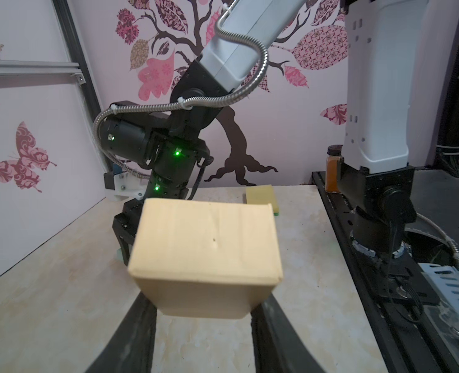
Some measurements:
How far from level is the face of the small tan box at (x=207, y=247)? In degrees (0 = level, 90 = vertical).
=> 31 deg
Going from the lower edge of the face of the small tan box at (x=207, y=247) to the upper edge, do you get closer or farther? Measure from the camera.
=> farther
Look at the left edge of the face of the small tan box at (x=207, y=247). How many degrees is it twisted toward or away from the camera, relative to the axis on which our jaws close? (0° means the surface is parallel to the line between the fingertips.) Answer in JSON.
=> {"direction": "away", "degrees": 2}
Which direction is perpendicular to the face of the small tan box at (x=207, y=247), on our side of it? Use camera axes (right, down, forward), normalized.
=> [0.08, -0.59, -0.81]
